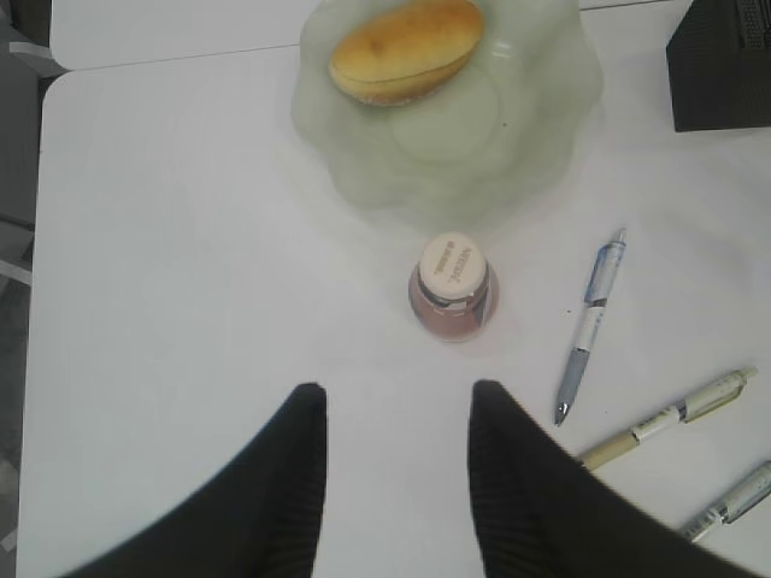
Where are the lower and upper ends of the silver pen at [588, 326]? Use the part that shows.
[558, 424] and [619, 227]

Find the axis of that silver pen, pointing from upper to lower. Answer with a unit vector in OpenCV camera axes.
x=-0.34, y=0.93, z=-0.11

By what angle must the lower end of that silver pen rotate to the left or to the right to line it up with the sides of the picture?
Turn it to the right by 17°.

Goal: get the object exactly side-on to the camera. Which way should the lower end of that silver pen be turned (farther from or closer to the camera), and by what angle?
Turn it farther from the camera by 9°.

